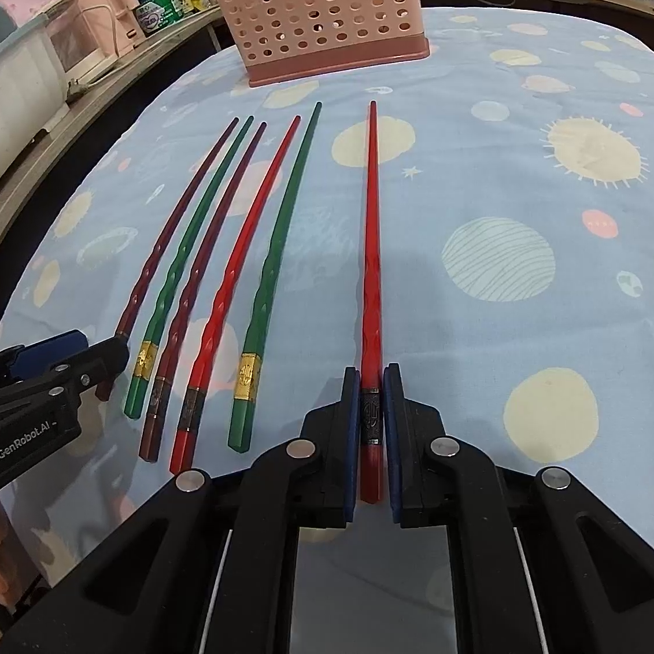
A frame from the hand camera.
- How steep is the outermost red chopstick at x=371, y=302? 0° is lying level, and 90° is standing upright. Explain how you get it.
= Ends: upper x=373, y=100; lower x=370, y=503
Axis, lower to upper (right, down, forward): (0.07, -0.89, 0.46)
Up: (-0.29, -0.44, -0.85)
Result: 1 degree.
